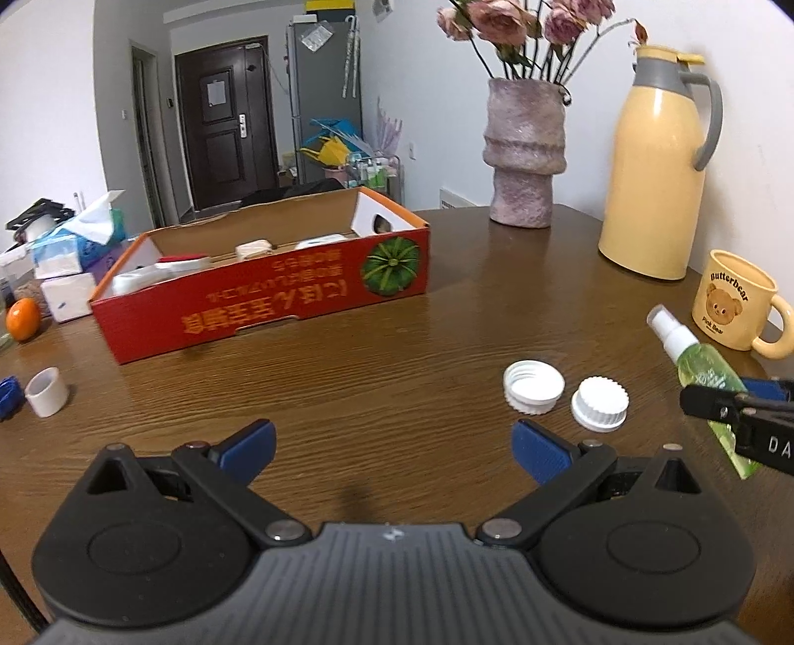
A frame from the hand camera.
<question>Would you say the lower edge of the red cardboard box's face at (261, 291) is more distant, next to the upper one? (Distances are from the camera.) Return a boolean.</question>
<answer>true</answer>
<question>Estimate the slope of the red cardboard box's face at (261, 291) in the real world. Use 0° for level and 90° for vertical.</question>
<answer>88 degrees</answer>
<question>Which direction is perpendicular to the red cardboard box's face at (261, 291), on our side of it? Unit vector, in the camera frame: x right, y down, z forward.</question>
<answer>x=0.37, y=0.53, z=-0.76</answer>
